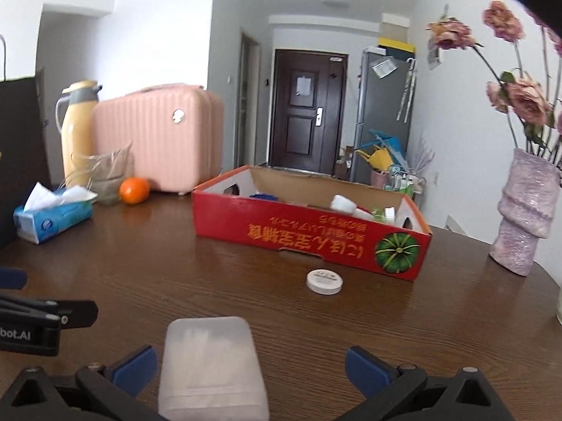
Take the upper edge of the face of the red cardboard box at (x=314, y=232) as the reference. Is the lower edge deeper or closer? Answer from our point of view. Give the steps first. Normal (right, down, forward): x=-0.25, y=0.35, z=-0.90
Result: Deeper.
